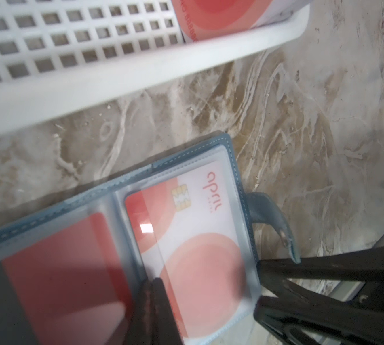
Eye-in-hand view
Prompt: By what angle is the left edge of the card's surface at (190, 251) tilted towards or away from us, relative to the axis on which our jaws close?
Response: towards by 25°

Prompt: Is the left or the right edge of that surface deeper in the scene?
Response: right

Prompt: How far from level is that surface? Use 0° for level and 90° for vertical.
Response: 2°

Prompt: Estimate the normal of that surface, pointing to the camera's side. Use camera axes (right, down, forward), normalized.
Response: x=0.61, y=-0.03, z=-0.79

